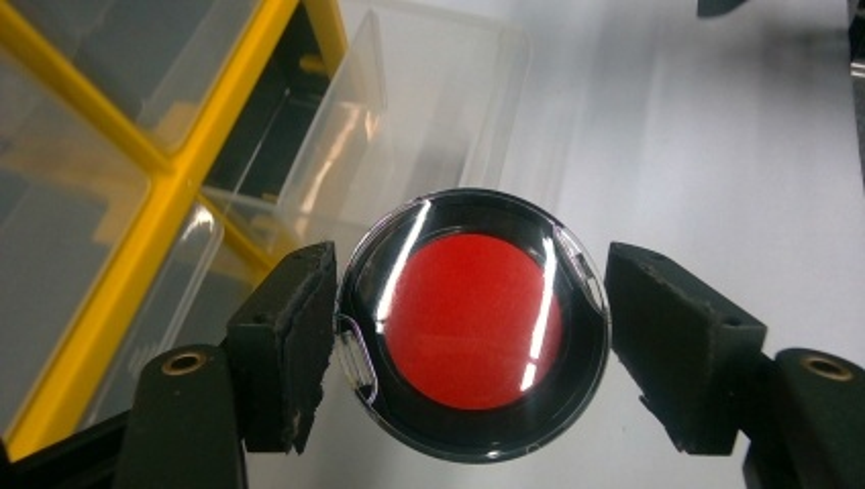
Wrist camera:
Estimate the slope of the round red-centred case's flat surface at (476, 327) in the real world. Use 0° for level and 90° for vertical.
11°
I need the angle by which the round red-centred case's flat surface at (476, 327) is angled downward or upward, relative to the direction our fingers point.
30° up
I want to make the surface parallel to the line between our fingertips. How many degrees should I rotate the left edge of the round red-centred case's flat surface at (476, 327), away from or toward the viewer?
Turn it 1° toward the viewer
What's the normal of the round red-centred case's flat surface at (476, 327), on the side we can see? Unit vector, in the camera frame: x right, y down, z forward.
[-0.02, -0.21, -0.98]
